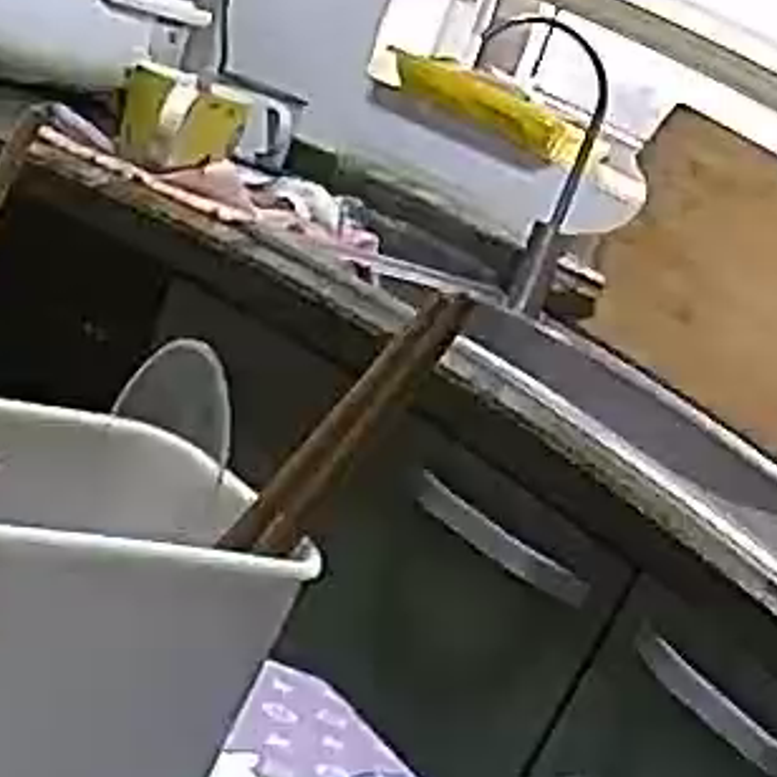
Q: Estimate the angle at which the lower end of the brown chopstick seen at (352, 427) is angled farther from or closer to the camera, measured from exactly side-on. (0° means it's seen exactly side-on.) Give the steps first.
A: Ends: lower (237, 561); upper (466, 295)
Axis, upper to lower (right, down, forward): x=-0.65, y=0.76, z=-0.01
Result: farther by 2°
